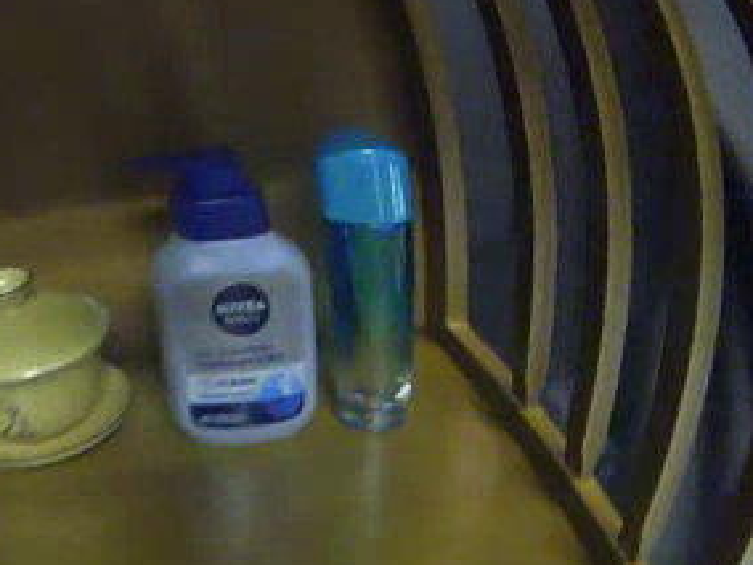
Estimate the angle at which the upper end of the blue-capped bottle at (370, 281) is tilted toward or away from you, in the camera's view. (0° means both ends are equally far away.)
29 degrees toward
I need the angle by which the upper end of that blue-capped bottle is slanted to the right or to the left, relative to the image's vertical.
1 degree left
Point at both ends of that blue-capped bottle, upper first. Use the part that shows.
(358, 134) and (365, 429)
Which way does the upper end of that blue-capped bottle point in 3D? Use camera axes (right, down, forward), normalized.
(0.05, -0.88, -0.47)
